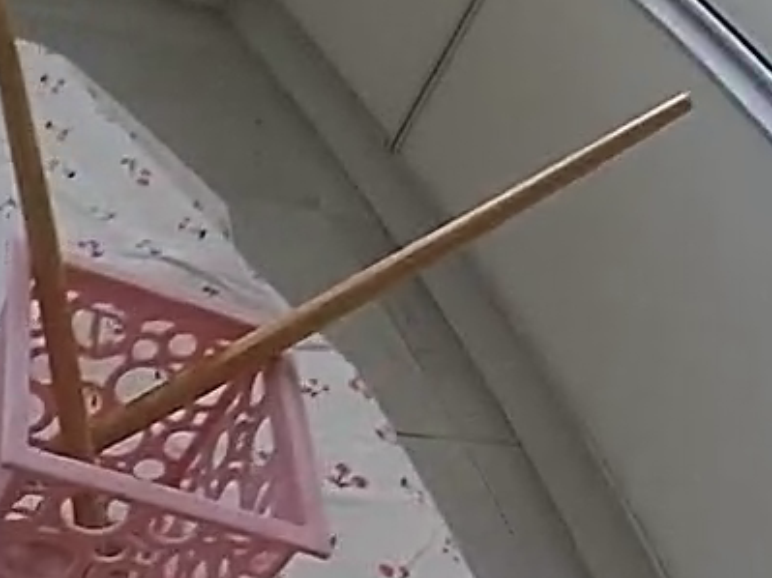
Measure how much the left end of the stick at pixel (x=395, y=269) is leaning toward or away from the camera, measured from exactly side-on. Away by 8 degrees
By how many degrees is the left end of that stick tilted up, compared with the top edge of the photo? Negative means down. -30
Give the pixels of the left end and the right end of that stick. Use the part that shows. (x=90, y=439) and (x=690, y=99)
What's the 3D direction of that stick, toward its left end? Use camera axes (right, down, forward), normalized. [-0.87, 0.48, 0.14]
